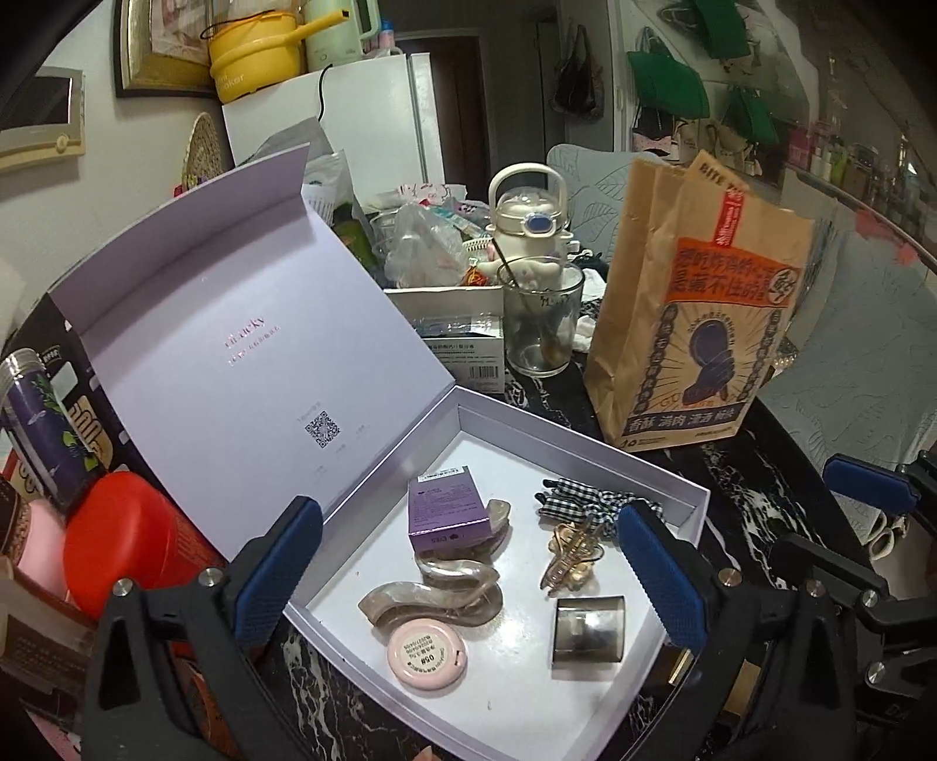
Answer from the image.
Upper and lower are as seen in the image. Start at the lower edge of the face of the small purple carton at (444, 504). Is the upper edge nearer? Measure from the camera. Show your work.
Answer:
Normal (right, down, forward): [-0.14, -0.97, -0.19]
Result: Nope
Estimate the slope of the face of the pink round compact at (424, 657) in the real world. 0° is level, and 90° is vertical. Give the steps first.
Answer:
Normal (right, down, forward): [-0.06, -0.75, -0.66]
Up: [-0.07, -0.73, -0.68]
Result: 2°
